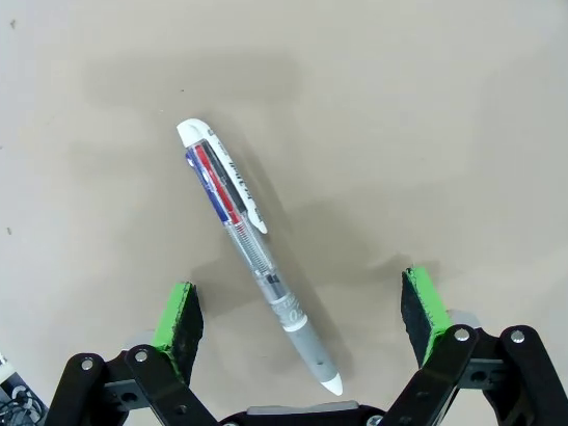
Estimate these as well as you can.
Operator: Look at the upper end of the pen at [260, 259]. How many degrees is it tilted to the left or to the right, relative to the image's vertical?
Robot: left by 28 deg
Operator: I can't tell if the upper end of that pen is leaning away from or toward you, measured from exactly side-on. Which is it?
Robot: toward
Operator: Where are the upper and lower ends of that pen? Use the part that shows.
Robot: [188, 118] and [337, 396]
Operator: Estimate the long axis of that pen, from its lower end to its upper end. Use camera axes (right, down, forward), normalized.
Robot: x=-0.41, y=-0.86, z=-0.30
